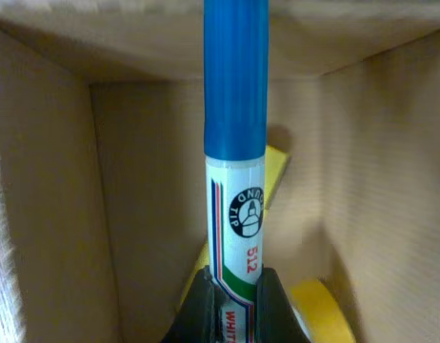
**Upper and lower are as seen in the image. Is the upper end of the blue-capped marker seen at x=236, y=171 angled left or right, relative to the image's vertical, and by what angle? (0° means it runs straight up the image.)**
0 degrees.

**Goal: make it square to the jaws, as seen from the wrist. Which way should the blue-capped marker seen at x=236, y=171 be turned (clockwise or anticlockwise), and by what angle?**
0 degrees.

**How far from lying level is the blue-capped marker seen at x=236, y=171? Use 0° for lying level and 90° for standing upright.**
6 degrees.

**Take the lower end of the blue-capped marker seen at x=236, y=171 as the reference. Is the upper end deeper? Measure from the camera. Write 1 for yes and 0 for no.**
0

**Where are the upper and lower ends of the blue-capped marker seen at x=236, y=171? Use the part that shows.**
x=237, y=0 and x=235, y=342

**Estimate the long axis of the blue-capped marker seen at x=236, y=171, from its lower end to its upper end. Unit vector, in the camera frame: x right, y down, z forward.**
[-0.01, -0.97, -0.23]

